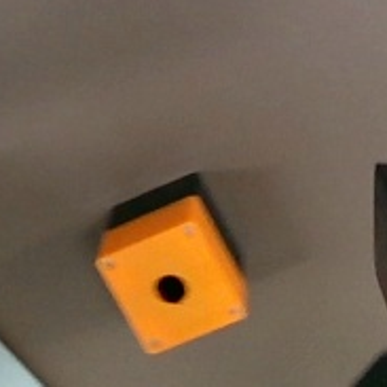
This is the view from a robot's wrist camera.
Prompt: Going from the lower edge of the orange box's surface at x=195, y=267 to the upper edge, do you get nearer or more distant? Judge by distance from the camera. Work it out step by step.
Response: Normal (right, down, forward): (-0.02, 0.49, -0.87)
Result: Nearer.

